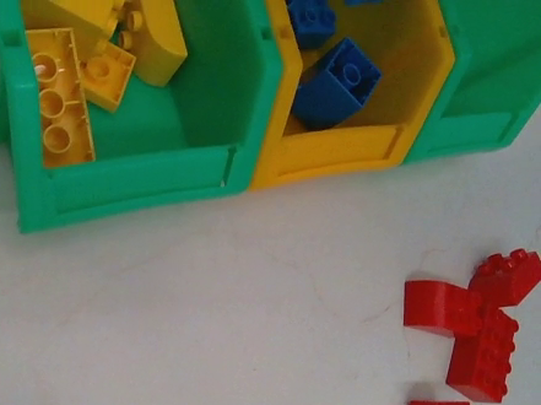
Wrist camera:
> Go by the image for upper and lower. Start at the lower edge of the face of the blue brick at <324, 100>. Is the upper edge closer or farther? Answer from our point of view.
closer
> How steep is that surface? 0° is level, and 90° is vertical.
89°
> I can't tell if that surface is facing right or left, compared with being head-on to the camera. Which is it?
left
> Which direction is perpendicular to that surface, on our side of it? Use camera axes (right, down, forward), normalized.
(-0.44, 0.69, -0.58)
